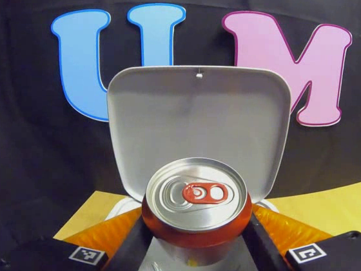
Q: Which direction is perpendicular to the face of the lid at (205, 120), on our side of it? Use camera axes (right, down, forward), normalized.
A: (-0.07, 0.43, -0.90)
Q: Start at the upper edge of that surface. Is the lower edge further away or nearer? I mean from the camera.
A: further away
